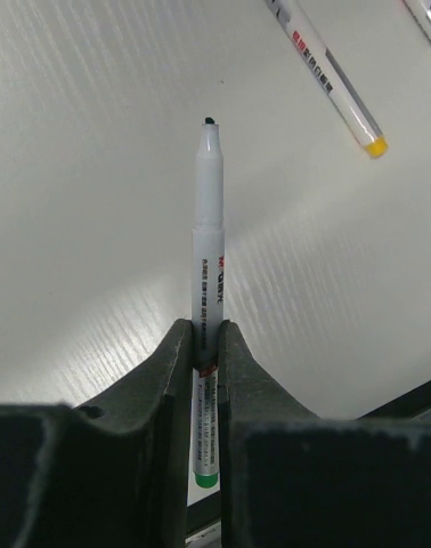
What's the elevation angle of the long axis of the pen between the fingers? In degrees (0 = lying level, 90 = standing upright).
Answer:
6 degrees
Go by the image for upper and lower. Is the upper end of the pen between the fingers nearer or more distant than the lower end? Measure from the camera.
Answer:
Nearer
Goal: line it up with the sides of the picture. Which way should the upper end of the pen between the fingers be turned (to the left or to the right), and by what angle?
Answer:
Turn it left by 1 degree
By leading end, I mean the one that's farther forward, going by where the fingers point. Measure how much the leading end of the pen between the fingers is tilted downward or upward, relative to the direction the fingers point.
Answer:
Up by 61 degrees
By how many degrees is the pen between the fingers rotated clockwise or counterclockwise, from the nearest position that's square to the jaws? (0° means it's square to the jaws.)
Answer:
CW by 3 degrees
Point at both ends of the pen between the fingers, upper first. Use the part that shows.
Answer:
(211, 118) and (204, 488)
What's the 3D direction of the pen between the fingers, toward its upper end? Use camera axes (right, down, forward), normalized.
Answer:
(0.02, -0.94, -0.35)
